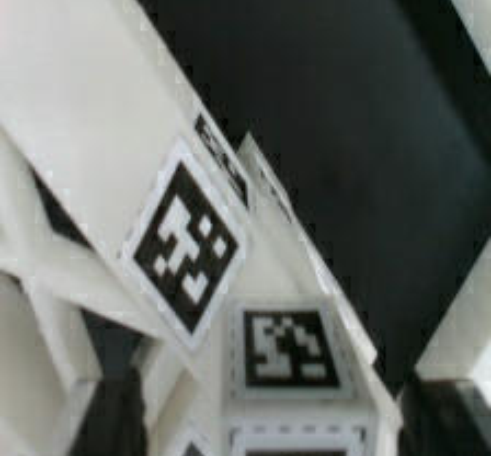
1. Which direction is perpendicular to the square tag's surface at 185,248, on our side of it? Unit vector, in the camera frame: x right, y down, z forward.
[0.03, 0.30, -0.95]
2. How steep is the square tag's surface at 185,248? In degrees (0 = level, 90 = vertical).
2°
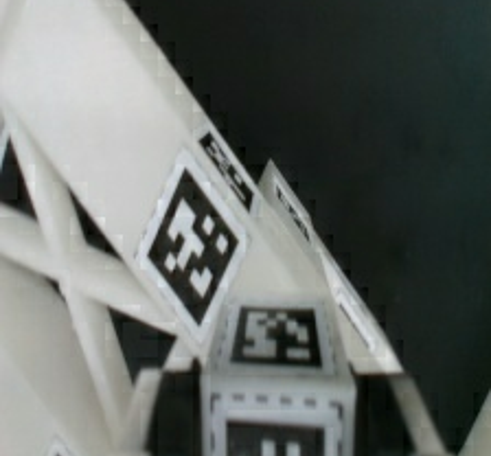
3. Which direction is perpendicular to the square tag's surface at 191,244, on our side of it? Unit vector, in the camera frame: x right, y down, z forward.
[-0.06, 0.23, -0.97]
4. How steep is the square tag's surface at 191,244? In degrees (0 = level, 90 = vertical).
2°
